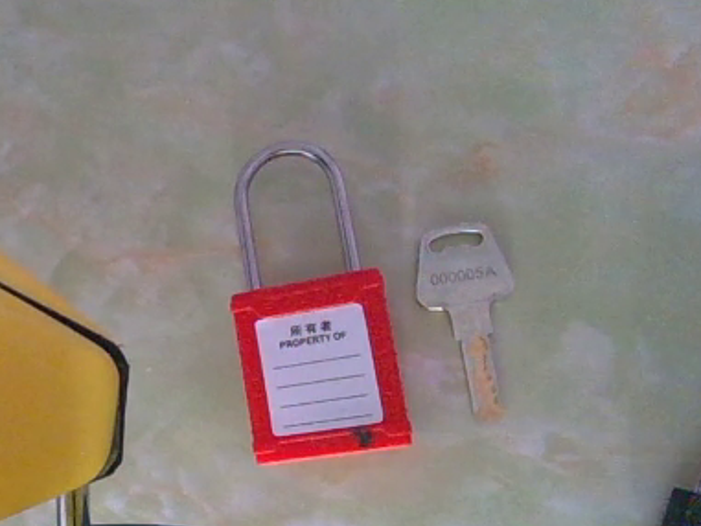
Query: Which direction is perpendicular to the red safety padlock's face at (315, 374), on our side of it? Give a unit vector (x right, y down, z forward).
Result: [0.00, -0.20, -0.98]
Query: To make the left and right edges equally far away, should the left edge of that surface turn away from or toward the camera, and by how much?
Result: turn it 2° toward the camera
